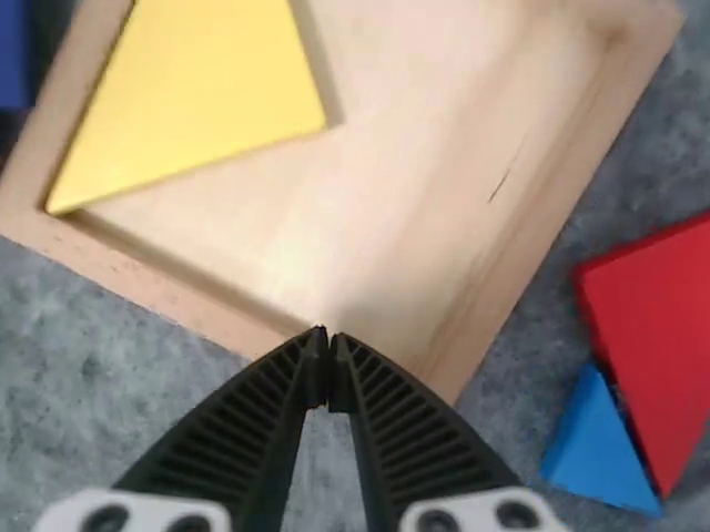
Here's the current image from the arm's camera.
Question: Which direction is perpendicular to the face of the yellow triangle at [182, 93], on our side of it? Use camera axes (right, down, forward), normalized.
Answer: (0.00, 0.15, -0.99)

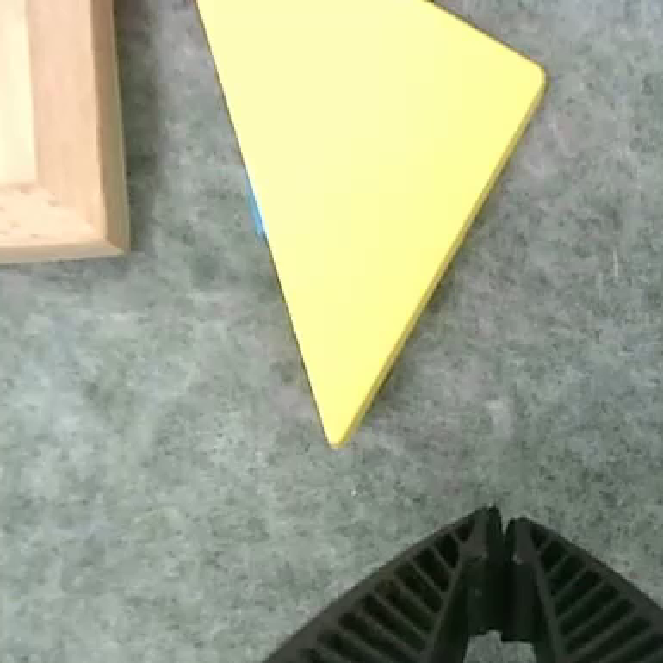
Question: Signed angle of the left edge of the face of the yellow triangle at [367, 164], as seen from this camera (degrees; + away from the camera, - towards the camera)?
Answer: 6

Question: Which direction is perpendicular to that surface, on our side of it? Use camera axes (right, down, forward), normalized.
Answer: (-0.15, -0.17, -0.97)

